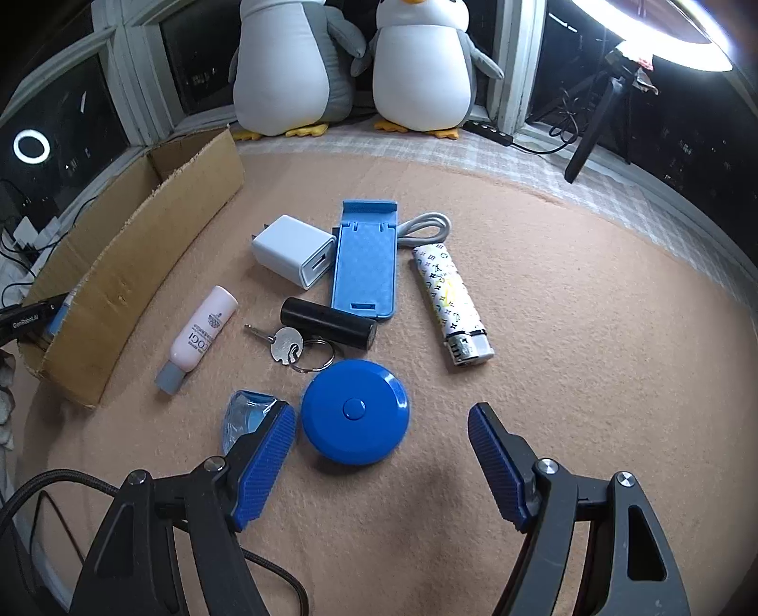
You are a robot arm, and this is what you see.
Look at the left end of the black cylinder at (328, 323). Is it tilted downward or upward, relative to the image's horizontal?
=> upward
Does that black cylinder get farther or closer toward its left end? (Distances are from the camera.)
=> farther
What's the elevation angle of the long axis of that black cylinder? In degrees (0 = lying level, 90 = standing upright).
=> 1°
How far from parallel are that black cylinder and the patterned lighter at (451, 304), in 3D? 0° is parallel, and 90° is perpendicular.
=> 59°
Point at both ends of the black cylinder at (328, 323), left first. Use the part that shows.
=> (281, 308) and (374, 337)
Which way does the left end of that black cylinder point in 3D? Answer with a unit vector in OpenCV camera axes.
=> (-0.94, -0.28, 0.20)
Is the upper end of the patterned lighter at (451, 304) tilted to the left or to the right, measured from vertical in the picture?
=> to the left
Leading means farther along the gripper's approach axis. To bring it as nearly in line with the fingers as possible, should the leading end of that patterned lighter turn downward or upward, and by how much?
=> turn it 46° downward
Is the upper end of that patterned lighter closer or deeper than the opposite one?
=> deeper
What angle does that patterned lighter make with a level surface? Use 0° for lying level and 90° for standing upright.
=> 1°
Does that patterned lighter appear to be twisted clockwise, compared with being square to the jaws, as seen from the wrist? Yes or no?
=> no
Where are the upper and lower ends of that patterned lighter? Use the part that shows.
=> (426, 243) and (473, 365)
